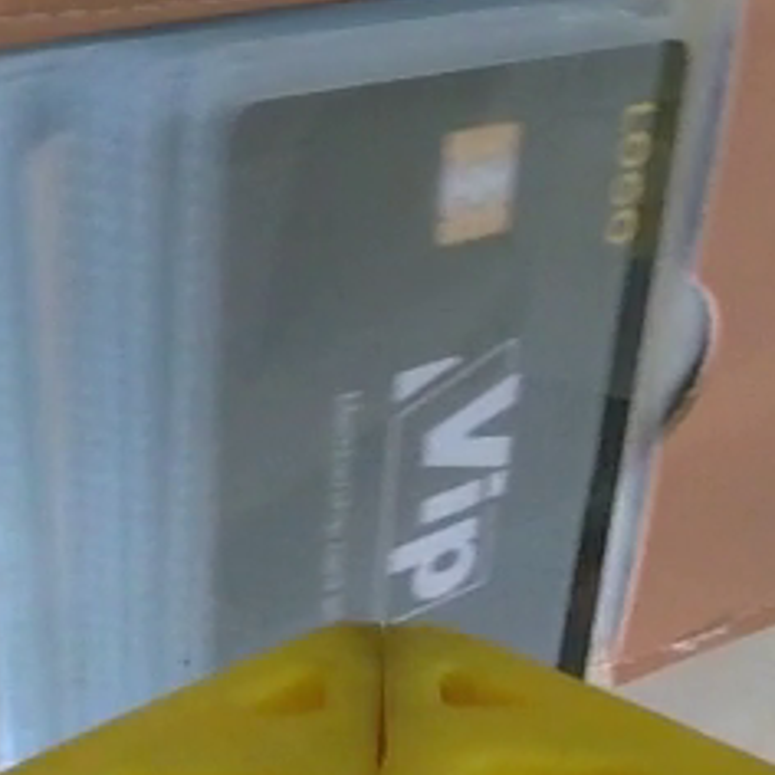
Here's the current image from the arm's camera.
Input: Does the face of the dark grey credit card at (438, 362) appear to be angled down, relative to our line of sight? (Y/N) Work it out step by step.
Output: Normal (right, down, forward): x=0.61, y=0.43, z=-0.66
Result: Y
